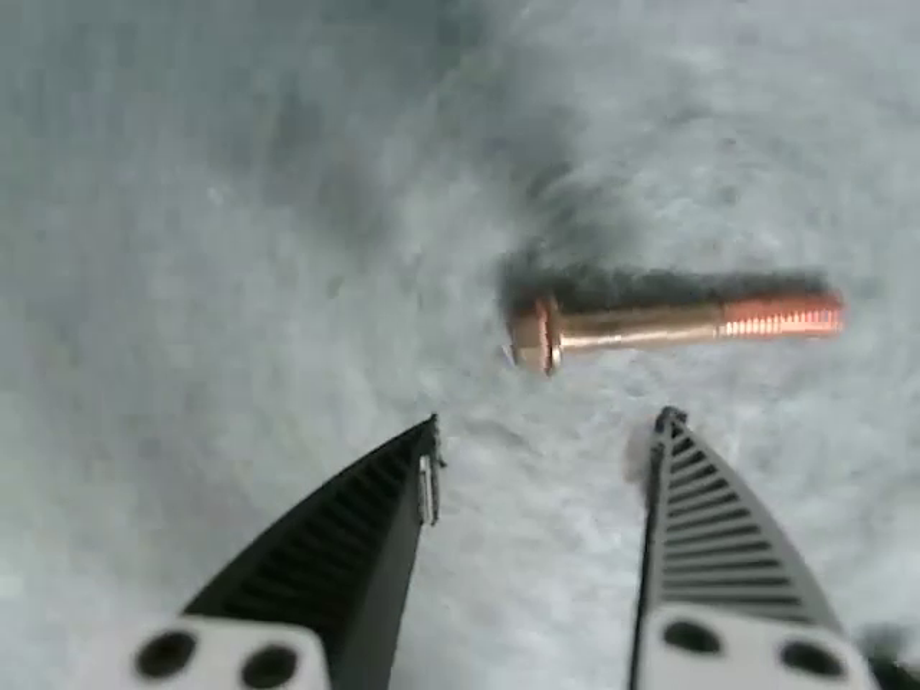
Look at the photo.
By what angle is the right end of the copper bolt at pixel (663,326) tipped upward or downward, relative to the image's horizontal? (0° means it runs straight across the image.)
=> Up by 5 degrees
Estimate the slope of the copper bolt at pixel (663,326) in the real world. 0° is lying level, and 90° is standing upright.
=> 6 degrees
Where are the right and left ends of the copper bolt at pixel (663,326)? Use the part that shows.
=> (842,312) and (510,338)
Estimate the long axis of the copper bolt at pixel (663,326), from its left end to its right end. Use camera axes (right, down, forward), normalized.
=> x=1.00, y=-0.08, z=0.06
